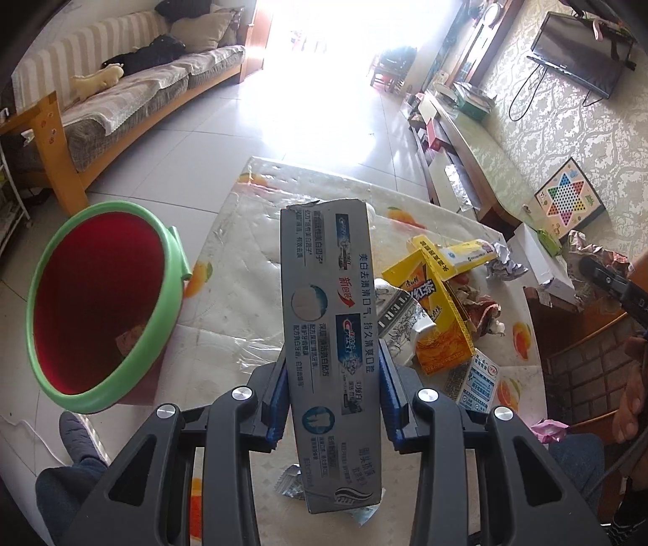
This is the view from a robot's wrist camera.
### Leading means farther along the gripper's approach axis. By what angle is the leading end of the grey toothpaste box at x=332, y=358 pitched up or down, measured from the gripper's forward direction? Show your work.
Ends: upper x=322, y=200; lower x=344, y=512
Axis, lower to upper (right, down, forward): [-0.06, -0.99, 0.12]
Fingers: [0.03, -0.23, 0.97]
Result: Up by 70 degrees.

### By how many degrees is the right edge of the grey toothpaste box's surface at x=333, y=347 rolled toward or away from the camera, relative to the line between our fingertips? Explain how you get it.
Normal (right, down, forward): [0.07, -0.12, -0.99]
Line between the fingertips: [1.00, 0.01, -0.03]
Result: Away by 6 degrees.

